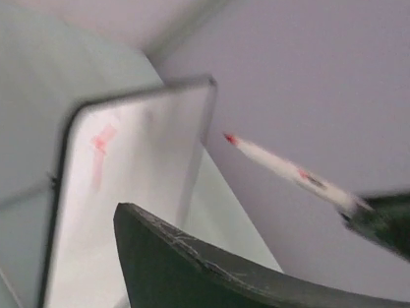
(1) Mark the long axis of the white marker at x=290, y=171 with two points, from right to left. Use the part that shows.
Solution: x=368, y=212 and x=224, y=136
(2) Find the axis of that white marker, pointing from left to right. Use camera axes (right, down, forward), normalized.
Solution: x=0.85, y=0.52, z=0.08
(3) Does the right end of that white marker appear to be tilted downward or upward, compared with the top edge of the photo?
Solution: Down
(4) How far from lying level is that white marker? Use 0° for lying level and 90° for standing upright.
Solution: 21°
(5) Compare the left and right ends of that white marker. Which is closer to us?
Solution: Left
